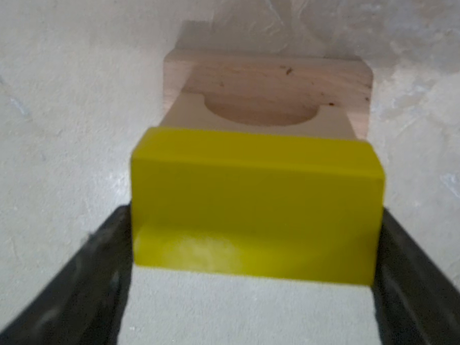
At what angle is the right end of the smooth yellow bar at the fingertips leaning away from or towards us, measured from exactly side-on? 2° towards
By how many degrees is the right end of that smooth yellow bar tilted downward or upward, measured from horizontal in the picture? 4° down
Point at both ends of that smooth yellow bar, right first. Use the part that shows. (387, 217) and (123, 198)
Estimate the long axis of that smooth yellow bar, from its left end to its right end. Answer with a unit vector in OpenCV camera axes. x=0.99, y=0.07, z=-0.09
